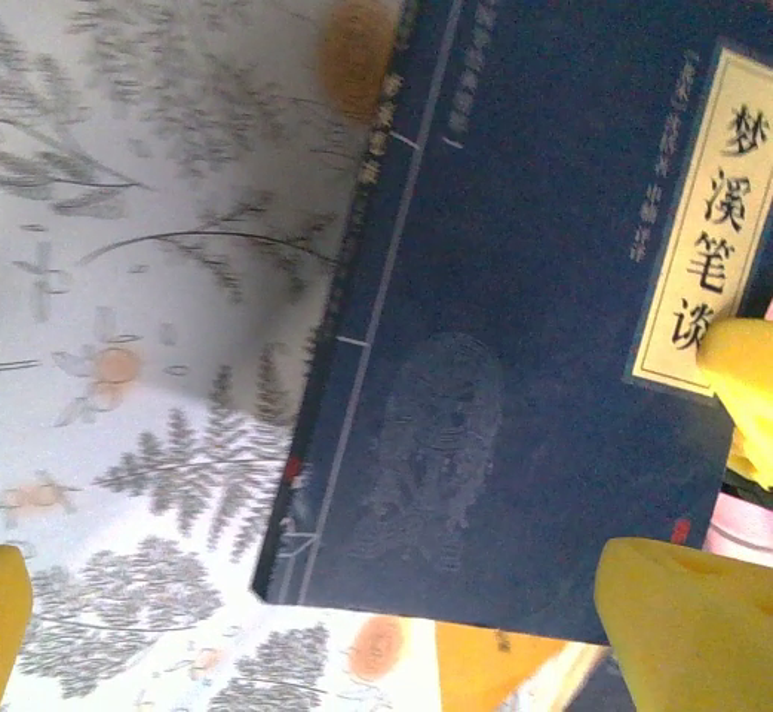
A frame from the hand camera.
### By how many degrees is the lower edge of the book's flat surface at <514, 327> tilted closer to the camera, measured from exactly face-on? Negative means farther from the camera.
-6

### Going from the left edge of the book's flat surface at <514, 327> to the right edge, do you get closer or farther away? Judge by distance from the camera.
farther away

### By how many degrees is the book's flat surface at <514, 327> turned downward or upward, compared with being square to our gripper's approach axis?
upward by 18°

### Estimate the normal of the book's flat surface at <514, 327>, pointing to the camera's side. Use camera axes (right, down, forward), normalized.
x=0.40, y=0.12, z=-0.91

